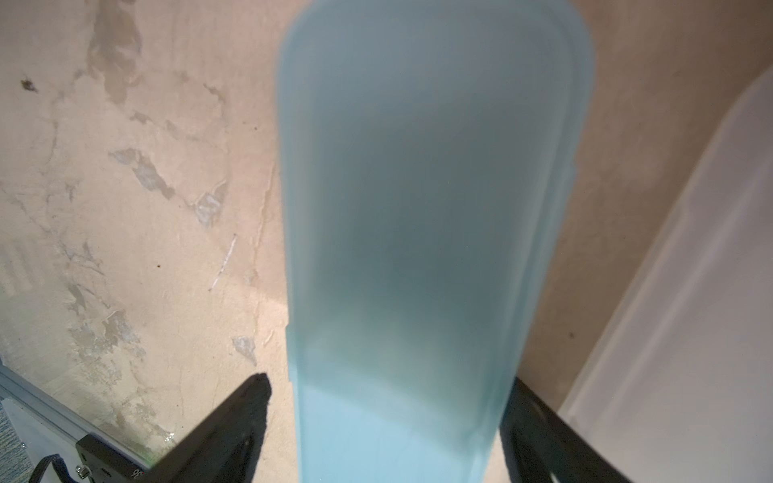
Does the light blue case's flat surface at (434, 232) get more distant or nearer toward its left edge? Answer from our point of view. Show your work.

Normal (right, down, forward): [-0.32, 0.32, -0.89]
Result: More distant

